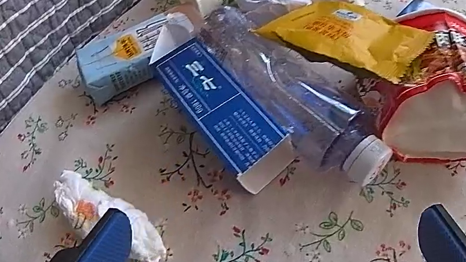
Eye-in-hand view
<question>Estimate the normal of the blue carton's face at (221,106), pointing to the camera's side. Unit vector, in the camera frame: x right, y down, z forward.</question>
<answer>x=-0.12, y=-0.51, z=-0.85</answer>
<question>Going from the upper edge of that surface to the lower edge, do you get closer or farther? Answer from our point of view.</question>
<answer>Closer.</answer>
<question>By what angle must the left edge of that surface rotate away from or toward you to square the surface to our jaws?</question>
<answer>Turn it 2 deg toward me.</answer>
